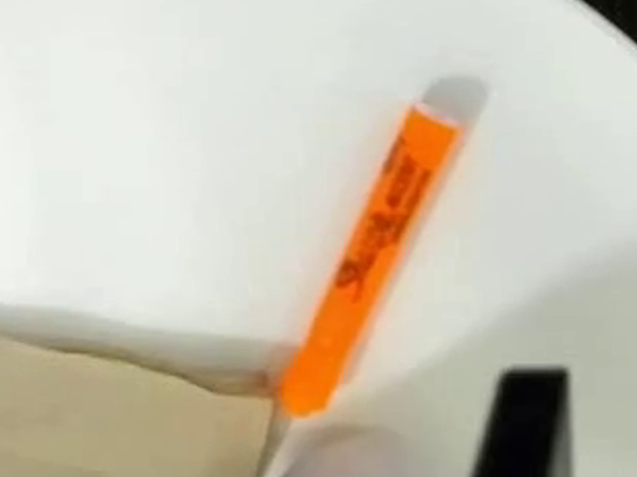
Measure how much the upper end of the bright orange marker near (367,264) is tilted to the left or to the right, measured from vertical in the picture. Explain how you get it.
Ends: upper (436,113); lower (296,417)
Result: right by 25°
